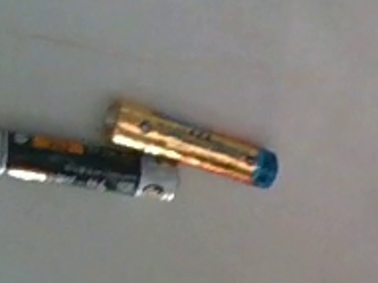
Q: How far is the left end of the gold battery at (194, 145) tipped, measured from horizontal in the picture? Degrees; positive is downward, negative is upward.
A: -18
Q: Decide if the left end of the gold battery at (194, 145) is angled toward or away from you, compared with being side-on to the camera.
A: toward
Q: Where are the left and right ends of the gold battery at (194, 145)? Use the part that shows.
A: (105, 117) and (278, 171)
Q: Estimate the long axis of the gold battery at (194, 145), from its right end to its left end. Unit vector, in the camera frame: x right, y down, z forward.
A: (-0.90, -0.27, -0.33)
